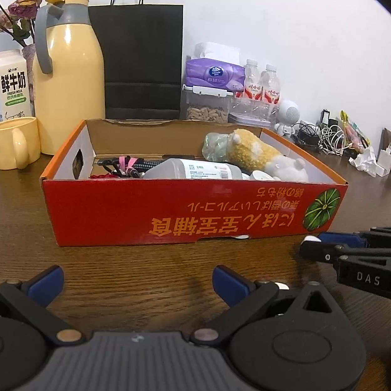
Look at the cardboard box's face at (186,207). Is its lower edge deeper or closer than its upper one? deeper
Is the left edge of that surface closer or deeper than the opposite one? closer
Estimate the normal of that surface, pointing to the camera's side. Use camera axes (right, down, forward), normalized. (0.25, 0.56, -0.79)
